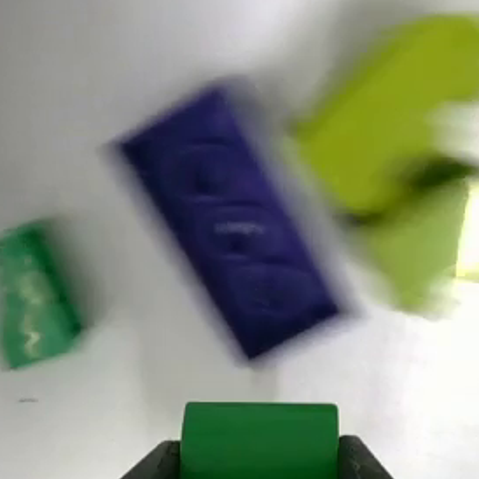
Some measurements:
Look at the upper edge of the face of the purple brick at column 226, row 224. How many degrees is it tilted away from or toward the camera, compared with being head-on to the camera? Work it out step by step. Normal (right, down, forward): [-0.05, 0.22, -0.98]
Result: Toward the camera by 11°
